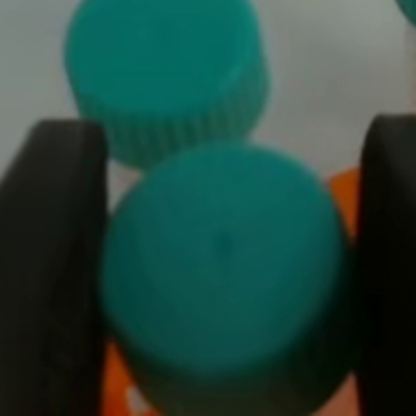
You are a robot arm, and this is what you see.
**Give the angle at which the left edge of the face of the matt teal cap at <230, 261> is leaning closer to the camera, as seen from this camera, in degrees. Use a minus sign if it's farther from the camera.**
0

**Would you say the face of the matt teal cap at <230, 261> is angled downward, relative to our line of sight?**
No.

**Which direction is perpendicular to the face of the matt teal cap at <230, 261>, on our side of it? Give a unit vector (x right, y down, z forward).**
[-0.01, -0.54, -0.84]

